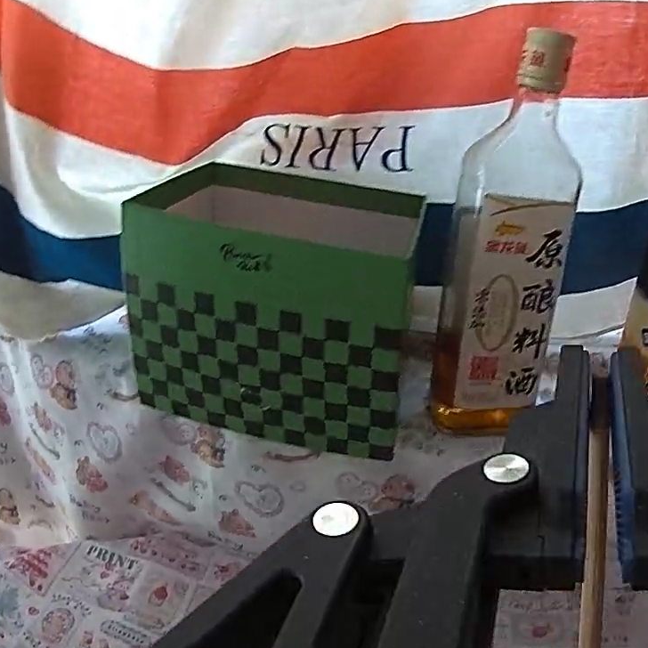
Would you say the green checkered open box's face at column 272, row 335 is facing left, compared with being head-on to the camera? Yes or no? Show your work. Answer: Normal (right, down, forward): [-0.24, 0.45, -0.86]
Result: yes
